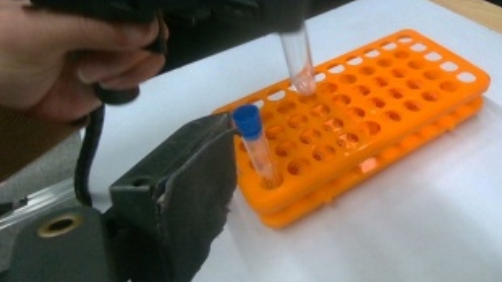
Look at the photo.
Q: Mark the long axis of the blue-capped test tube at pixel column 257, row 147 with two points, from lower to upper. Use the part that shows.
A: column 273, row 188 and column 241, row 106
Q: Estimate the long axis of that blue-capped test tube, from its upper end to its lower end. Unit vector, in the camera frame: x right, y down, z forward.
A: x=0.25, y=0.63, z=0.74
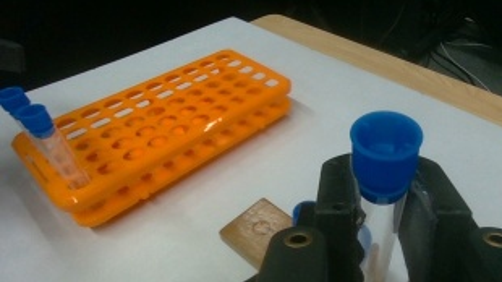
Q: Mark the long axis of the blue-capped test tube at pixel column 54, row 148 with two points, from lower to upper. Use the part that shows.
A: column 81, row 187 and column 24, row 106
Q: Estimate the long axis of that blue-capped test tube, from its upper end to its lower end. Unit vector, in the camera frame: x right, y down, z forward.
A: x=0.07, y=0.71, z=0.70
